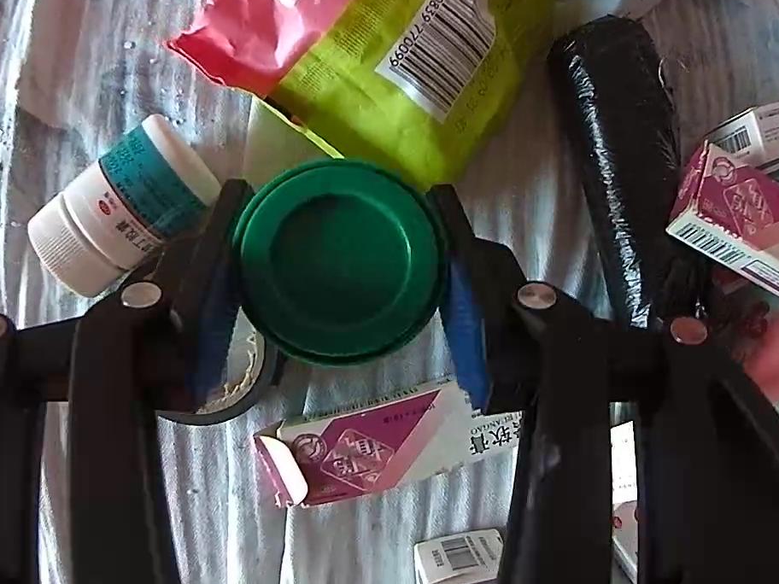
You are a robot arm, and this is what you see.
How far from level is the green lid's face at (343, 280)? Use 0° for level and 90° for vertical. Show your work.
Normal (right, down, forward): x=0.08, y=0.16, z=-0.98
Up: x=0.10, y=0.02, z=-0.99
Result: 9 degrees.

